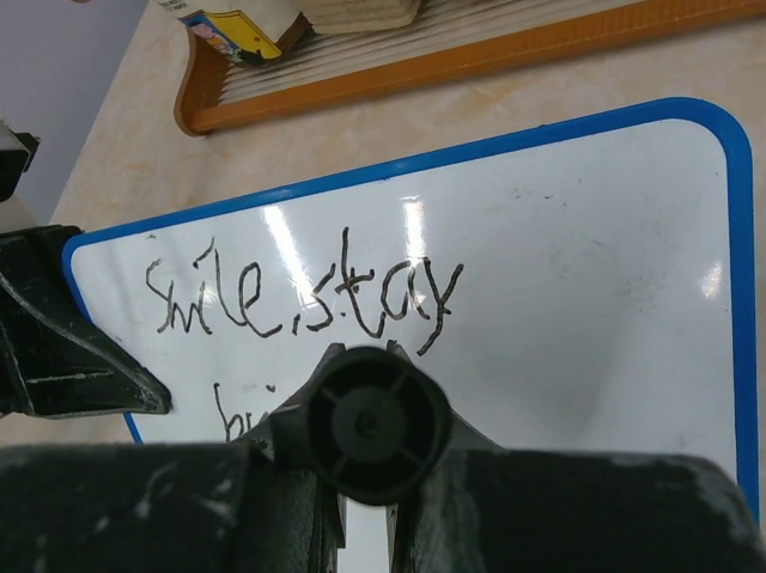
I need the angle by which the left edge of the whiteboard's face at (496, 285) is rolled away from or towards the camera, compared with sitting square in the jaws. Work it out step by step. Normal (right, down, forward): x=-0.40, y=0.31, z=-0.86
Line between the fingertips: x=1.00, y=0.01, z=0.01
Result: 24° away
